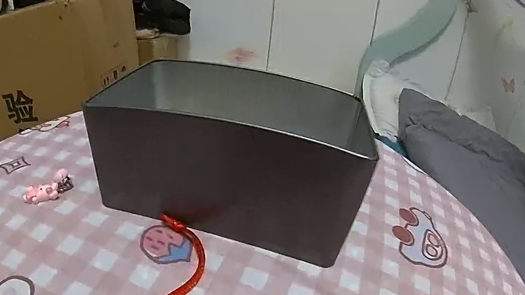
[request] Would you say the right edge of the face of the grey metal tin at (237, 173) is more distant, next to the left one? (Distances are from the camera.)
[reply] No
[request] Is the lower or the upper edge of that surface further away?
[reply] The lower edge
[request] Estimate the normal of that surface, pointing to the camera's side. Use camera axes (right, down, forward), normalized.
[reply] x=-0.18, y=0.44, z=-0.88
